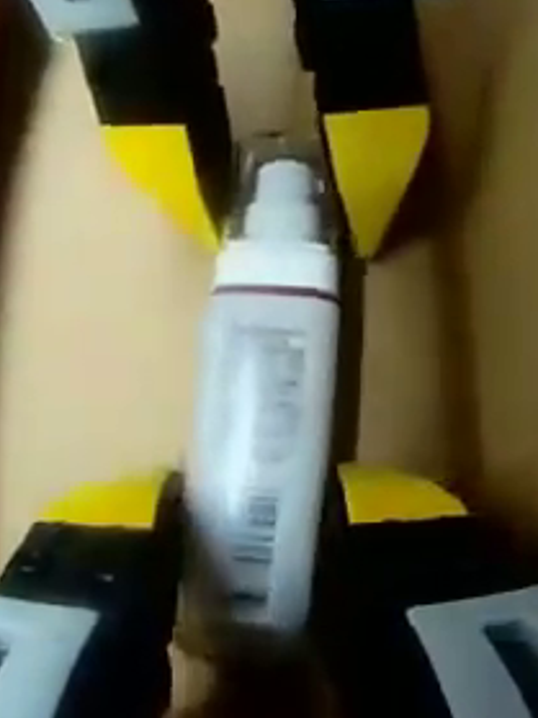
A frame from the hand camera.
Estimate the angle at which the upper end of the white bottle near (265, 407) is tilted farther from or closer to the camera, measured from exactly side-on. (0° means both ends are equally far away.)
farther from the camera by 6 degrees

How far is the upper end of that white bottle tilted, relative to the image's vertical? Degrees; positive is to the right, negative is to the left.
4

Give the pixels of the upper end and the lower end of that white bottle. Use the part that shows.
(280, 159) and (247, 650)

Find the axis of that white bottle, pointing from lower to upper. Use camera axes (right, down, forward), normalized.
x=0.06, y=-0.98, z=0.18

